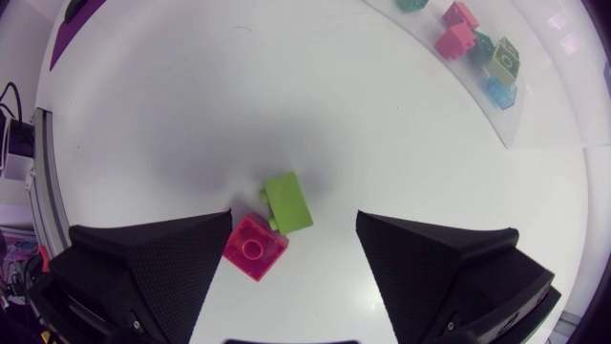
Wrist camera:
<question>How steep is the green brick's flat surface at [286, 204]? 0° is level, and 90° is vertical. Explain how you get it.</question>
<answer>Normal (right, down, forward): (0.01, -0.08, -1.00)
Up: (0.01, -0.07, -1.00)
Result: 1°</answer>
